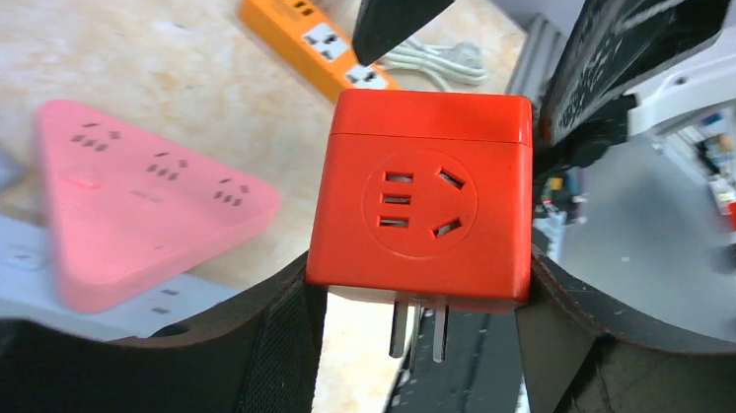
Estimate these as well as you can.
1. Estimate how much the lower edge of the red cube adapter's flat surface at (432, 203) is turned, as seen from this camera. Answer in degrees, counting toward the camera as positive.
18
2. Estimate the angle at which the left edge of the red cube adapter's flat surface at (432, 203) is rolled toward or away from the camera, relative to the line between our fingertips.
3 deg away
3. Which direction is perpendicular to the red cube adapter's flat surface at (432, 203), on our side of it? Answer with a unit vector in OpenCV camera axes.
[-0.16, -0.31, -0.94]
